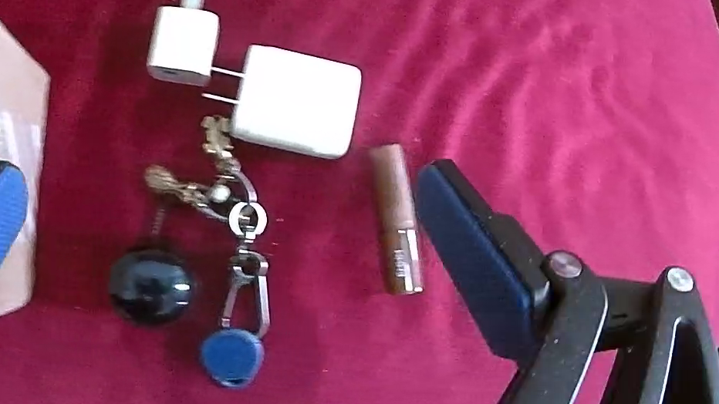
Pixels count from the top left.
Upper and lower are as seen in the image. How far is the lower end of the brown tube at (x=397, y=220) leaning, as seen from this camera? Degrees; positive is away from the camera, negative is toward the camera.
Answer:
6
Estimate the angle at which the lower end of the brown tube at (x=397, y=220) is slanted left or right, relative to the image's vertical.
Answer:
6° right.
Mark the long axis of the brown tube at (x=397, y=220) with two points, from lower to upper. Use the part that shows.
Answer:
(x=404, y=295) and (x=387, y=145)
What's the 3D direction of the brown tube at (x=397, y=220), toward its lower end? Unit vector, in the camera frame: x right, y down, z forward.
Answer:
[0.14, 0.99, 0.06]
